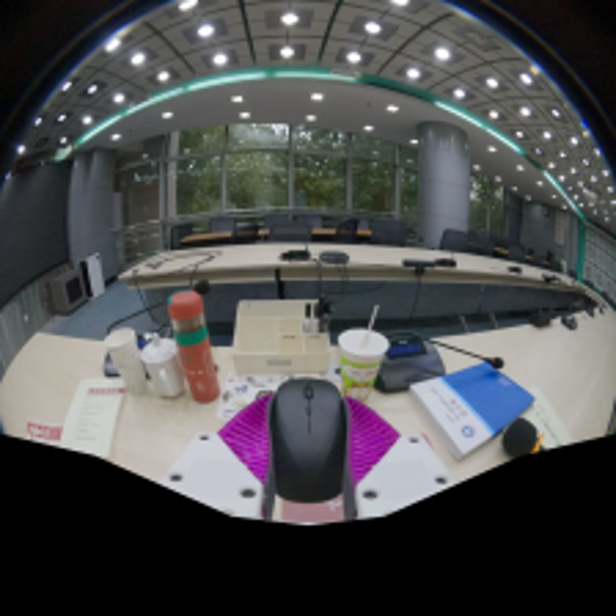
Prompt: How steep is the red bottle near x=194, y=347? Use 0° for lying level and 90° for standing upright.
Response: 87 degrees

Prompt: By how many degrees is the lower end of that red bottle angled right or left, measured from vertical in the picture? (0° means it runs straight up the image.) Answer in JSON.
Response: {"direction": "right", "degrees": 12}

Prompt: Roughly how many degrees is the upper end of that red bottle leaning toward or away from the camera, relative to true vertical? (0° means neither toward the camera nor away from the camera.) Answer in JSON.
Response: {"direction": "away", "degrees": 2}

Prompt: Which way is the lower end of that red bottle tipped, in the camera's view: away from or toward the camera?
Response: Away

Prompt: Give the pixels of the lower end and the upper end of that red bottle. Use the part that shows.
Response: x=208, y=402 and x=184, y=292

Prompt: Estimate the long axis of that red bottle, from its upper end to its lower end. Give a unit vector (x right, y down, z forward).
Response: (-0.01, 0.94, 0.35)

